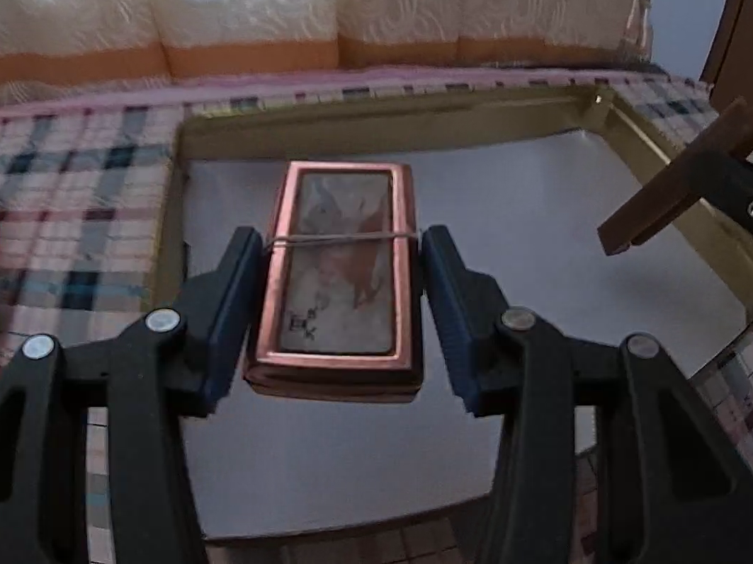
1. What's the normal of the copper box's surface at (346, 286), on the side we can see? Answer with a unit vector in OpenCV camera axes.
x=0.04, y=-0.51, z=-0.86
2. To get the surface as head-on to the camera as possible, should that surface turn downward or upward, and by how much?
Turn it downward by 30°.
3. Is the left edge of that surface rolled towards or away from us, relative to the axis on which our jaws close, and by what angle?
Away from us by 2°.
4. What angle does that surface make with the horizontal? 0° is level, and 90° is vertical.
2°.
